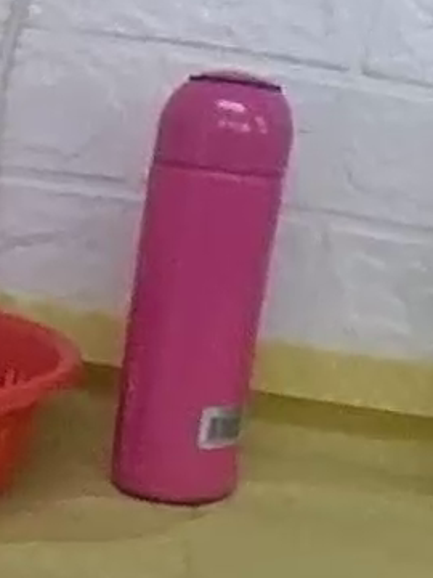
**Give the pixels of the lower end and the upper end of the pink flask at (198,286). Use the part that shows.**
(165,504) and (241,72)

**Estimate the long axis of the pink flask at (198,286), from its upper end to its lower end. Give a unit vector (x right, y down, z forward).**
[-0.15, 0.98, 0.15]

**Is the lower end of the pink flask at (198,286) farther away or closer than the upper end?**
Farther away.

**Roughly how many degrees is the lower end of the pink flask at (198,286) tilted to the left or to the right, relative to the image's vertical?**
10 degrees to the left.

